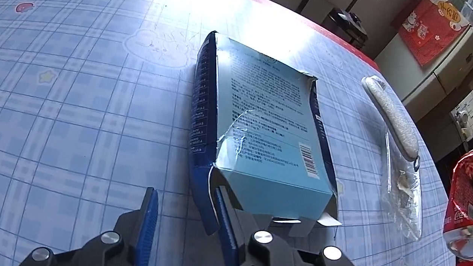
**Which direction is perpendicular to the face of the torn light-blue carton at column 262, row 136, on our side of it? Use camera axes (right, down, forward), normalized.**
(0.54, -0.50, -0.68)

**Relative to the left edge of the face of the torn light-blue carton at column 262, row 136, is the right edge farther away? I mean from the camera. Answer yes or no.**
Yes

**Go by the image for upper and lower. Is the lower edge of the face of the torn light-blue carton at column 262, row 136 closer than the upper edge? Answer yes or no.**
Yes

